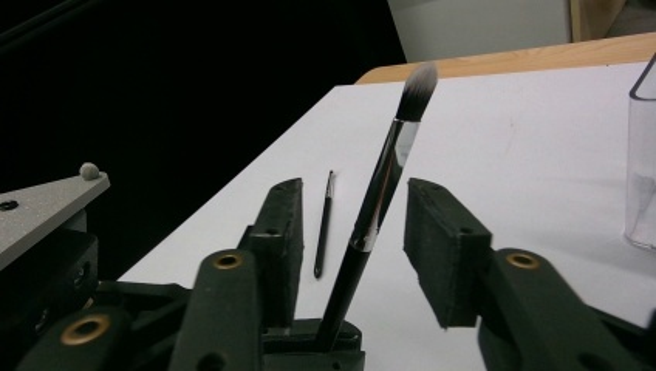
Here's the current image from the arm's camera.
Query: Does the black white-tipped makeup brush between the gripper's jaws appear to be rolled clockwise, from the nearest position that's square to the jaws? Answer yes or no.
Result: Yes.
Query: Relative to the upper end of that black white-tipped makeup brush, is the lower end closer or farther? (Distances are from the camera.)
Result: Farther.
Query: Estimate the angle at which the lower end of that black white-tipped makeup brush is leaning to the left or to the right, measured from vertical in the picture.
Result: Left by 20 degrees.
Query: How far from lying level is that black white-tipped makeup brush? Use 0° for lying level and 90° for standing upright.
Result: 49 degrees.
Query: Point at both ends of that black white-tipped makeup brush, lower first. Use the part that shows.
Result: 321,351 and 428,61
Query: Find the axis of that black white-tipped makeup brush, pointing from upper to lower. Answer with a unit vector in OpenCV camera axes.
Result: [-0.23, 0.85, 0.48]
